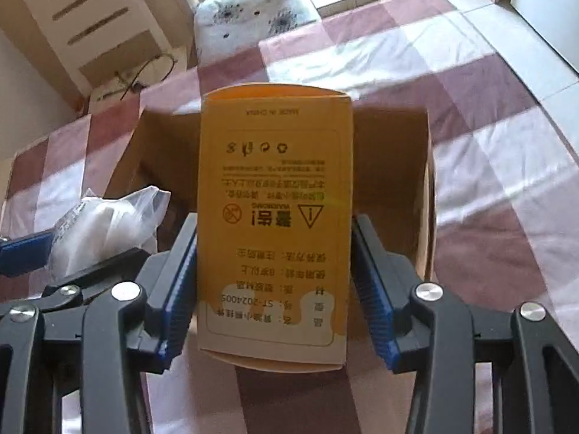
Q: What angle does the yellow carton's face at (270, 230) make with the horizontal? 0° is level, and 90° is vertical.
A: 25 degrees.
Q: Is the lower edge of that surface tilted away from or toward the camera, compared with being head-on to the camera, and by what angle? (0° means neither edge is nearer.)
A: 6 degrees away.
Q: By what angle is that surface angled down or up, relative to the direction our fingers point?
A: 25 degrees up.
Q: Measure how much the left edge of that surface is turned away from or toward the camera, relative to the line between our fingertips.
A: 12 degrees away.
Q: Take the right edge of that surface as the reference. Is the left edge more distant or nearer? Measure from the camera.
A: More distant.
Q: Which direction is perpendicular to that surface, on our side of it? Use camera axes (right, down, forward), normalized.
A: (-0.17, 0.07, -0.98)
